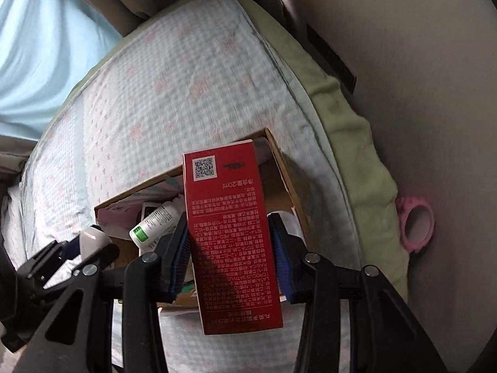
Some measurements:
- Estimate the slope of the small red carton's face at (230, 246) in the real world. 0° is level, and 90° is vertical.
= 15°
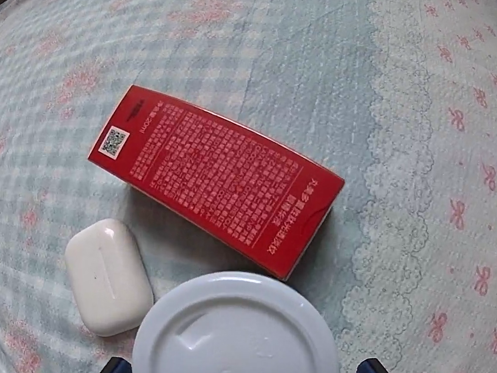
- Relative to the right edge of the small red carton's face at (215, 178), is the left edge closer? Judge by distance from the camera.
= No
